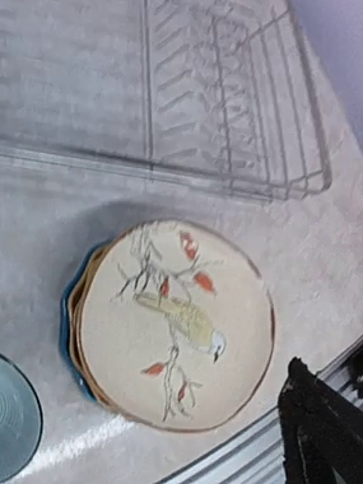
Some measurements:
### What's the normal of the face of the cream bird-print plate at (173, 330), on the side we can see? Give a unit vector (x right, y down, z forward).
x=0.43, y=-0.31, z=-0.84

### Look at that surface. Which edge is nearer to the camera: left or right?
Left.

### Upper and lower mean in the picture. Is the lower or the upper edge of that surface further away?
Upper.

